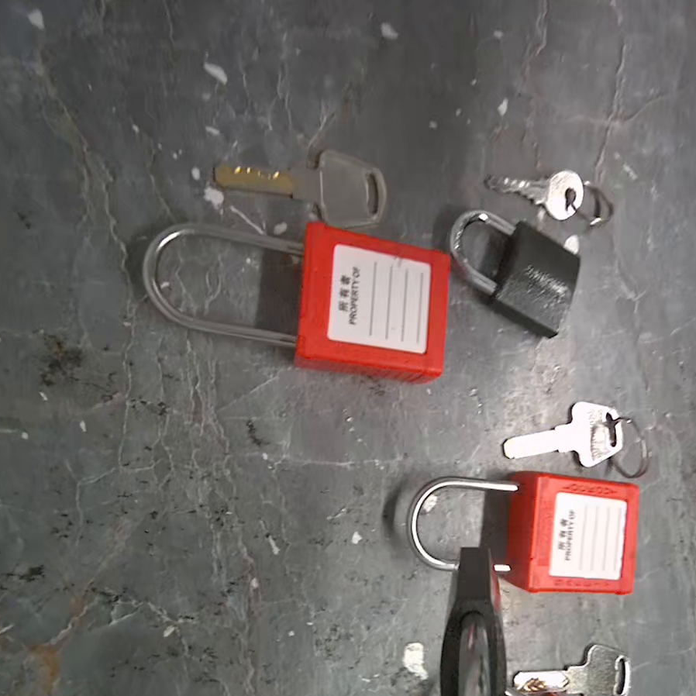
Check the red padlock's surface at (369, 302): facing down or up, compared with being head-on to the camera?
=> up
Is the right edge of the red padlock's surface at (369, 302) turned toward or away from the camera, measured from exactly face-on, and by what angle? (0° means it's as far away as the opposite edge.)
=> away from the camera by 12°
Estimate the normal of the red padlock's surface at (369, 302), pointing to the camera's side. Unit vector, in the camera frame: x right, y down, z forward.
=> (0.16, -0.18, -0.97)
